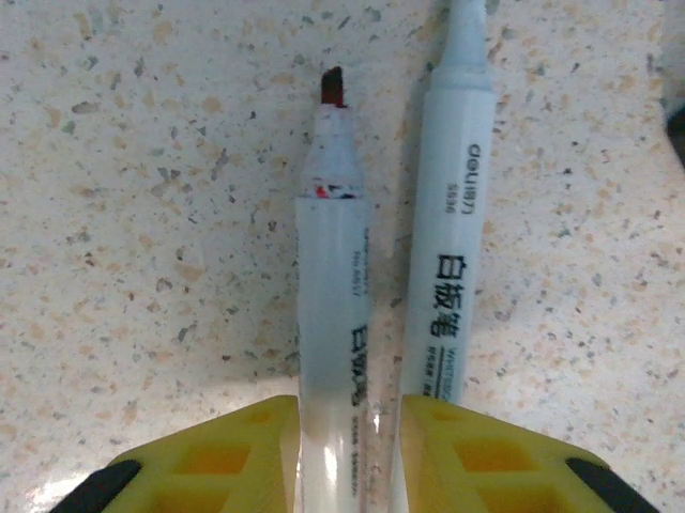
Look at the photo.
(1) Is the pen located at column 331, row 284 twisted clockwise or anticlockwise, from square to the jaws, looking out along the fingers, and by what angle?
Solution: 1° clockwise
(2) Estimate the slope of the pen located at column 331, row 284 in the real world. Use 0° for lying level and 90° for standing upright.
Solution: 4°
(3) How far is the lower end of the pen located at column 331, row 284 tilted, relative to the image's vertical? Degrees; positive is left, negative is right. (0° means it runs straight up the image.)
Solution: 0
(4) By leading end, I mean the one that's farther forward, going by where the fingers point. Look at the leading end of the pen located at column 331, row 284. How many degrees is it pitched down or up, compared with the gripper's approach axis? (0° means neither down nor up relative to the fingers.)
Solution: 73° up
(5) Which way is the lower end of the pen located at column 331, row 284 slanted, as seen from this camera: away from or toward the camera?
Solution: Away from the camera
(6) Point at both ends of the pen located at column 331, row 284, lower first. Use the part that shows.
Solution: column 331, row 512 and column 331, row 67
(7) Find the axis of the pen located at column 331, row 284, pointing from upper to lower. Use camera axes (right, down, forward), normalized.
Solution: [0.00, 0.99, 0.15]
